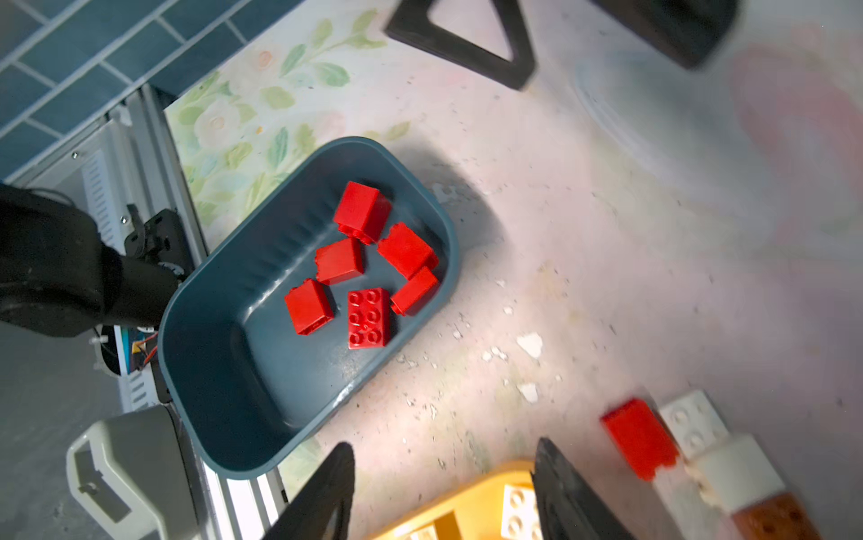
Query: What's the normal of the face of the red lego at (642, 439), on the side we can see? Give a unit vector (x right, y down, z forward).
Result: [-0.22, -0.25, -0.95]
